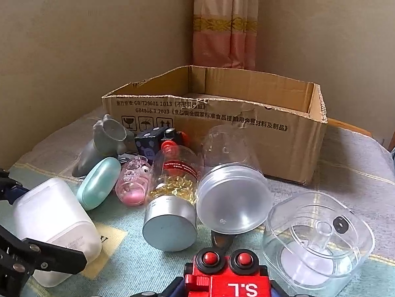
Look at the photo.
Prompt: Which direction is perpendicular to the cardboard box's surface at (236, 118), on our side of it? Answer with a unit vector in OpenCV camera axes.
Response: (-0.36, 0.44, -0.82)

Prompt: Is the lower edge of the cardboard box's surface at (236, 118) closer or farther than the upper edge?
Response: Farther

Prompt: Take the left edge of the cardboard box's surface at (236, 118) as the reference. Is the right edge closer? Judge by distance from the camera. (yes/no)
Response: Yes

